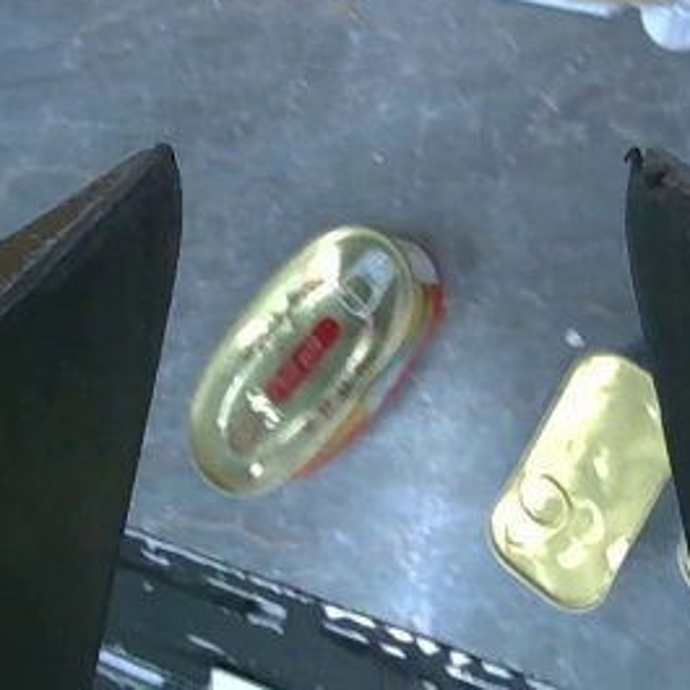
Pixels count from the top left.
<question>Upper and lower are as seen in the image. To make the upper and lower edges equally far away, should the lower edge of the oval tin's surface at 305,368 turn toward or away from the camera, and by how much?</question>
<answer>turn it 4° toward the camera</answer>
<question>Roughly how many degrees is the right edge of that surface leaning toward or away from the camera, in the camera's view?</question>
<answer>27° toward</answer>
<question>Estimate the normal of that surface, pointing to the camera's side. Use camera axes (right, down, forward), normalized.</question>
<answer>[-0.42, 0.05, -0.91]</answer>
